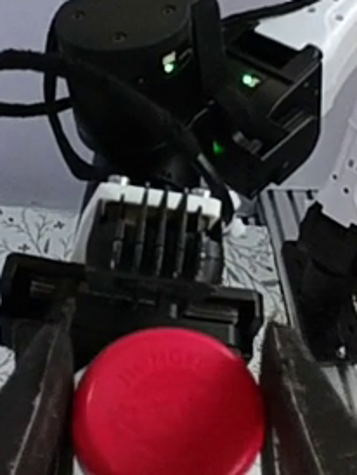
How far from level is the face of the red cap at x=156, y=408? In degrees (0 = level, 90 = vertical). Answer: 21°
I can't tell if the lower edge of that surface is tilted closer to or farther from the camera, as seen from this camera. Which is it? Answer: closer
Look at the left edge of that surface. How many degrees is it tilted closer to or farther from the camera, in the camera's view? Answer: 2° closer
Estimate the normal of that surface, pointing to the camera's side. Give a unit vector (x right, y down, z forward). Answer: (0.07, -0.45, -0.89)
